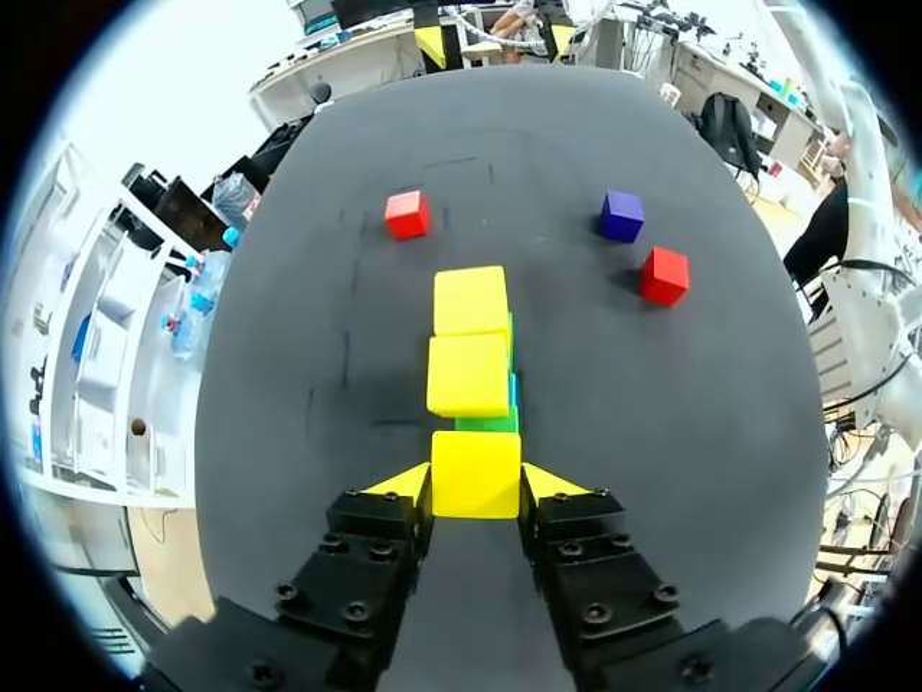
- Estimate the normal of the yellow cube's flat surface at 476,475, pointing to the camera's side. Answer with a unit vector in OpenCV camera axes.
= x=-0.19, y=-0.40, z=-0.90
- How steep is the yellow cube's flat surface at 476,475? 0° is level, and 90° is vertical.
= 4°
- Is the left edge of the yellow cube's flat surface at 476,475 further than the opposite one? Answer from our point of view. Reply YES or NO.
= YES
